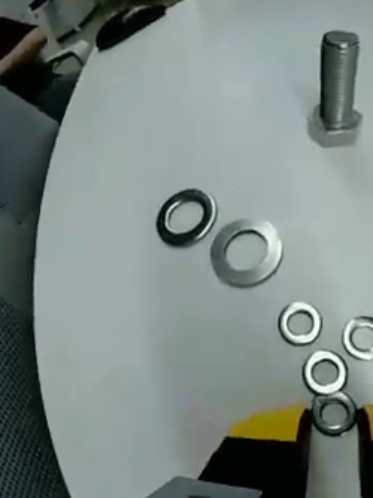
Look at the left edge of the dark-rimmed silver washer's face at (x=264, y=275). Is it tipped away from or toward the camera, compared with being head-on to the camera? Away
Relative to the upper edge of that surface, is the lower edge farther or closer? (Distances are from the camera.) Closer
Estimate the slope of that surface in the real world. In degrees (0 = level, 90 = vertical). 2°
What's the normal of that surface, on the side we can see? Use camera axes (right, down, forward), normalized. (-0.40, -0.45, -0.80)
